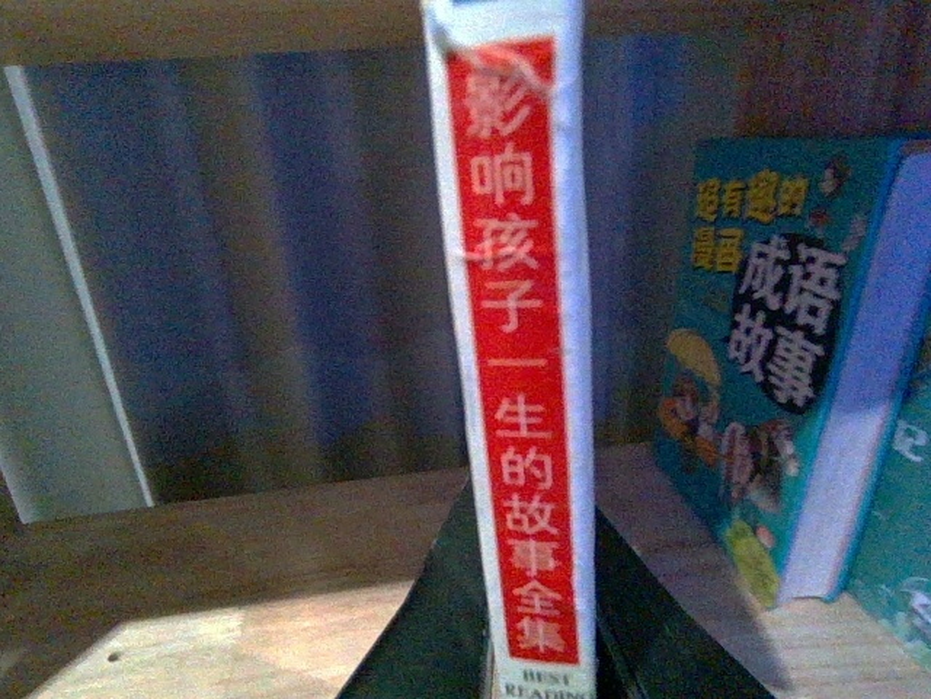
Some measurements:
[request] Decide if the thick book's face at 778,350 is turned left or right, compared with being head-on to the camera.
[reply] Left
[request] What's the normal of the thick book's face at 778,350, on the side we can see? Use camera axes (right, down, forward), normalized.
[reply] x=-0.99, y=0.02, z=-0.11
